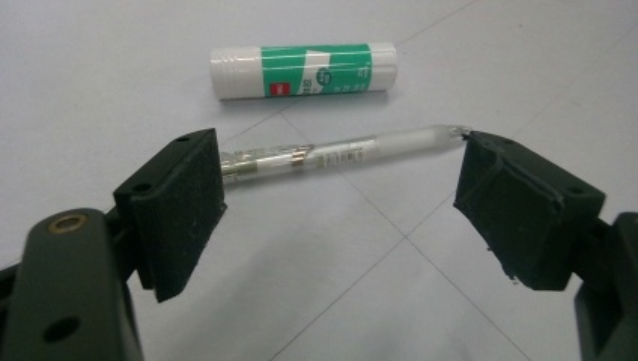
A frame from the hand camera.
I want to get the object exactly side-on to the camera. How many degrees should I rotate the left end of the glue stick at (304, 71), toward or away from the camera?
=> Turn it 4 degrees away from the camera
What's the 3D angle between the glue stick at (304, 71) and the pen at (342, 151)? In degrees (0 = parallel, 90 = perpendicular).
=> 10 degrees
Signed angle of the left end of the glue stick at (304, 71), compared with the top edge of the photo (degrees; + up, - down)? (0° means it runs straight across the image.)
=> -3
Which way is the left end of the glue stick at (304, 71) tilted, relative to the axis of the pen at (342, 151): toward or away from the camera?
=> Away from the camera
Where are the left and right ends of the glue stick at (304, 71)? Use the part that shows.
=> (211, 76) and (396, 67)
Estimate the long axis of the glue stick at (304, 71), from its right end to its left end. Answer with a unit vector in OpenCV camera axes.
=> x=-0.99, y=0.08, z=-0.09
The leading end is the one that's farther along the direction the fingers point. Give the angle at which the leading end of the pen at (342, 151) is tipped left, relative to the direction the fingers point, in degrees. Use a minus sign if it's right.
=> -74
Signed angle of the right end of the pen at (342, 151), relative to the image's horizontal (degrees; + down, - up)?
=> -8
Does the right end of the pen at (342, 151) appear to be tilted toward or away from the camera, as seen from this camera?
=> Away from the camera
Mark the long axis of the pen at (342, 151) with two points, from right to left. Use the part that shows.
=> (470, 132) and (221, 169)
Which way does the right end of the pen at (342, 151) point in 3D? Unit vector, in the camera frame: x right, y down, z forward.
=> x=0.96, y=-0.16, z=0.23
